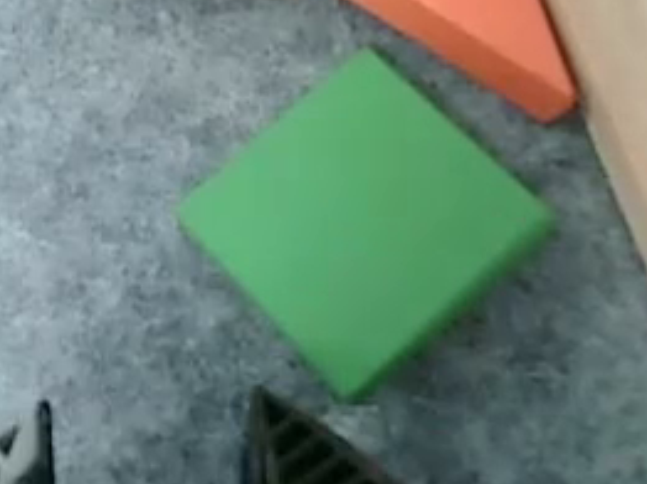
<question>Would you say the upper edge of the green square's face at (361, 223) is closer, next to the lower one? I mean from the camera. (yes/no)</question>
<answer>No</answer>
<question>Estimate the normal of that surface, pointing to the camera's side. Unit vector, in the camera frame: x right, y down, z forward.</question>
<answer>[0.06, -0.17, -0.98]</answer>
